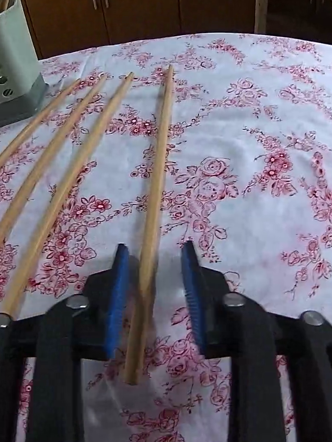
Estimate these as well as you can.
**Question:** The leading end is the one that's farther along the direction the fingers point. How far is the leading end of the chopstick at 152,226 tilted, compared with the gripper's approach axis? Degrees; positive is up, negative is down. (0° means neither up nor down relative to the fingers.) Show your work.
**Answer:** Ends: upper 171,66; lower 133,384
Axis, lower to upper (right, down, forward): (0.07, -0.85, 0.52)
Fingers: (-0.04, -0.38, 0.92)
Result: 36

